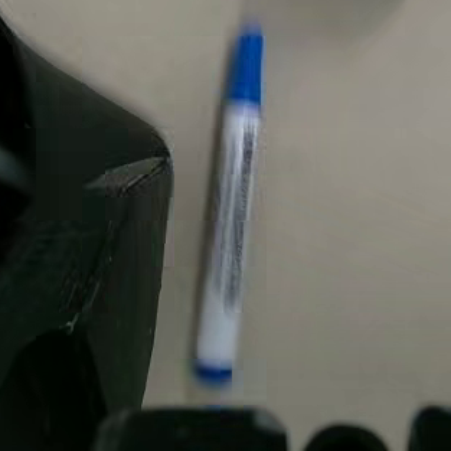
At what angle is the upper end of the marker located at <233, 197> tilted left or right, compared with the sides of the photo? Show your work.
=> Ends: upper <251, 25>; lower <214, 385>
Result: 6° right.
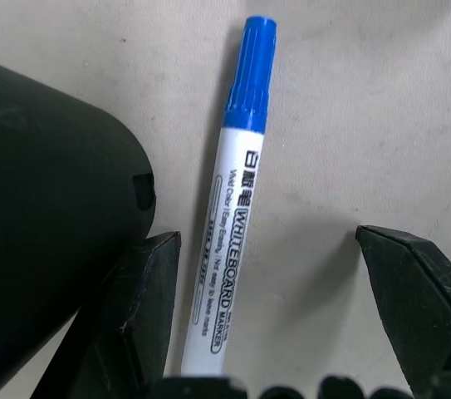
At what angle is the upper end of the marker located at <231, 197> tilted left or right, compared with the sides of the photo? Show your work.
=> Ends: upper <263, 16>; lower <200, 377>
Result: 10° right.
